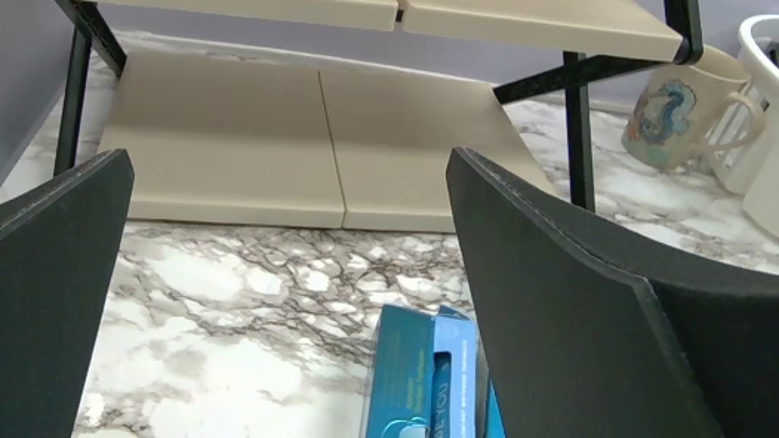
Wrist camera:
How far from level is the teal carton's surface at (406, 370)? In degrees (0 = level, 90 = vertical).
1°.
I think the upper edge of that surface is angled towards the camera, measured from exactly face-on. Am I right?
No.
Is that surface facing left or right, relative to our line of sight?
Right.
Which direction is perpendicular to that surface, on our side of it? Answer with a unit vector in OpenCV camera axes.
[0.23, -0.67, -0.70]
